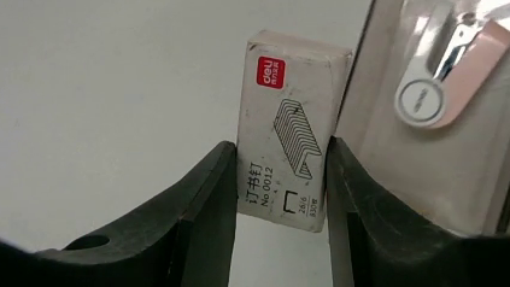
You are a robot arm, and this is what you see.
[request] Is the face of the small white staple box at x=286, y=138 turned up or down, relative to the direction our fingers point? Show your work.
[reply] Normal (right, down, forward): x=-0.36, y=0.33, z=-0.87
Fingers: x=0.05, y=-0.83, z=0.55
Result: Up.
